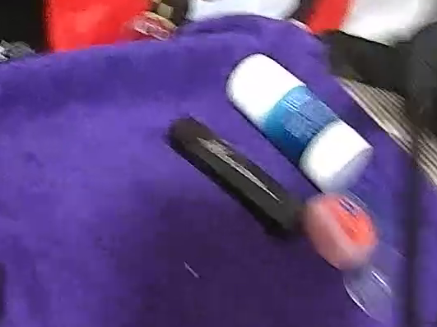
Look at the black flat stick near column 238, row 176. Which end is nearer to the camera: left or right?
Right
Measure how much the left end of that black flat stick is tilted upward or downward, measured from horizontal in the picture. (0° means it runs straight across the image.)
Up by 40 degrees
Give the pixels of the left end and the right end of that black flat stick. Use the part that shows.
column 171, row 124 and column 302, row 232
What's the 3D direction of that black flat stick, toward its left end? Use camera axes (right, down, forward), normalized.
[-0.74, -0.59, 0.33]
